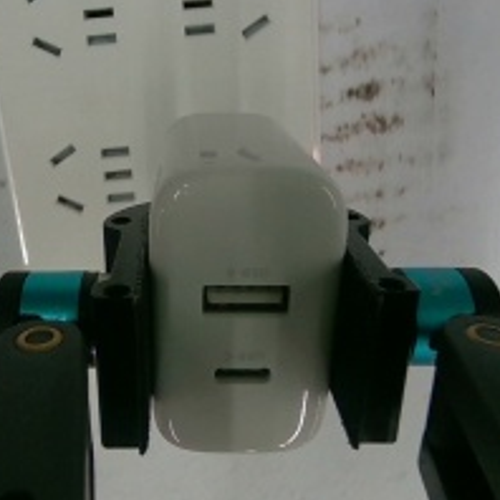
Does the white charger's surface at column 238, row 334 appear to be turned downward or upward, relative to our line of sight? down
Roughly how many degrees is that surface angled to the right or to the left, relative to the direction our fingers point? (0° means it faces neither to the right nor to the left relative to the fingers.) 1 degree right
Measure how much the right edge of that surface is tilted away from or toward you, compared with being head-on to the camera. 9 degrees away
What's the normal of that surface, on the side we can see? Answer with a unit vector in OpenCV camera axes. [0.16, 0.35, -0.92]
